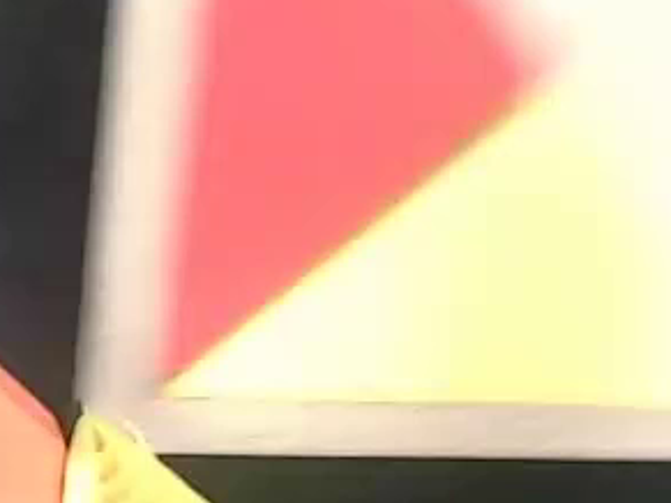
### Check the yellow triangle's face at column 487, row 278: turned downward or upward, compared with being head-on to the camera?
Down

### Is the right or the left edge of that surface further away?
Right

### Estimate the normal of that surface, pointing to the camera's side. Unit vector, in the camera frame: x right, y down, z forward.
x=0.37, y=0.36, z=-0.85

